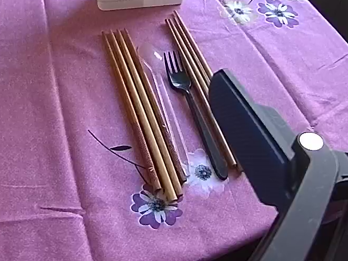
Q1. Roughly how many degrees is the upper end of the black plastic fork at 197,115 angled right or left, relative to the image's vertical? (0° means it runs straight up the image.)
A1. Left by 25 degrees

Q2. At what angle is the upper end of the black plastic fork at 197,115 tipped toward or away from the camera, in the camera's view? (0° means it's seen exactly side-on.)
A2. Away from the camera by 25 degrees

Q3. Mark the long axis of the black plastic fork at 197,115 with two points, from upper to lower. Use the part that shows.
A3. 166,51 and 225,178

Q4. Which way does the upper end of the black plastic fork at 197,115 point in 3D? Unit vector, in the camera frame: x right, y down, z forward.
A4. x=-0.36, y=-0.85, z=0.40

